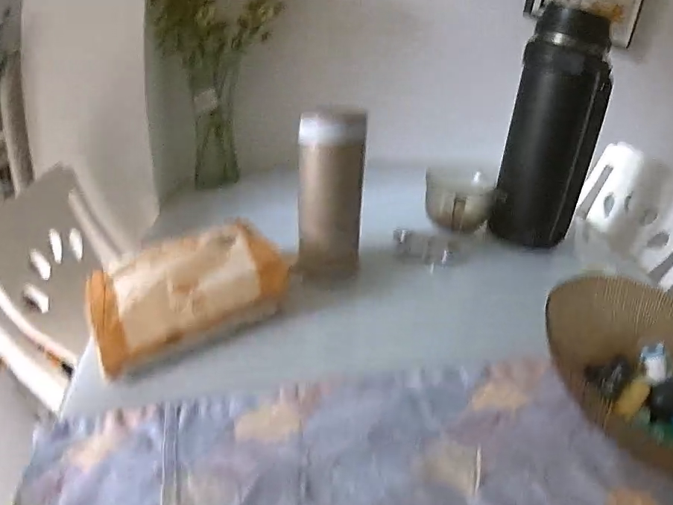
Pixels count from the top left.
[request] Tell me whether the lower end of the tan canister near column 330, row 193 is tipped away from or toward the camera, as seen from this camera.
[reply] away
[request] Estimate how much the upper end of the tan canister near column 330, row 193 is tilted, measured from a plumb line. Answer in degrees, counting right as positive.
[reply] 1
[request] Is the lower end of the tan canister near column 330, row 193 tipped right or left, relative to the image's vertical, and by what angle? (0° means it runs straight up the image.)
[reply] 4° left
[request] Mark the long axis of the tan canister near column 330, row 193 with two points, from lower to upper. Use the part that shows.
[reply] column 326, row 278 and column 338, row 109
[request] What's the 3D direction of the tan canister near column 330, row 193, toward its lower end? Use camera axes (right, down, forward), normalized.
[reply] (-0.03, 0.90, 0.44)
